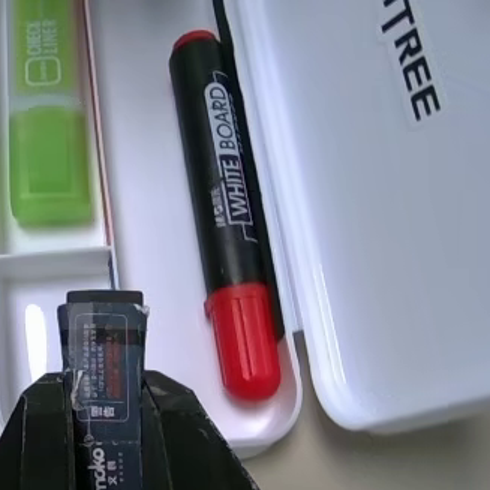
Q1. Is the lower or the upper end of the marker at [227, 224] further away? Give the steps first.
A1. Ends: lower [257, 401]; upper [192, 32]
Axis, upper to lower (right, down, forward): x=0.18, y=0.90, z=-0.39
Result: upper

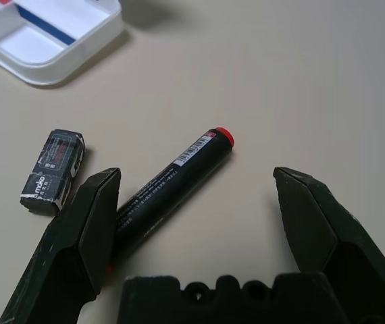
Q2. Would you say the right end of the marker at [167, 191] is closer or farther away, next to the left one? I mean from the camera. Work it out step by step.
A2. Ends: right [227, 131]; left [103, 255]
Axis, left to right (right, down, forward): x=0.65, y=-0.65, z=0.39
Result: farther away

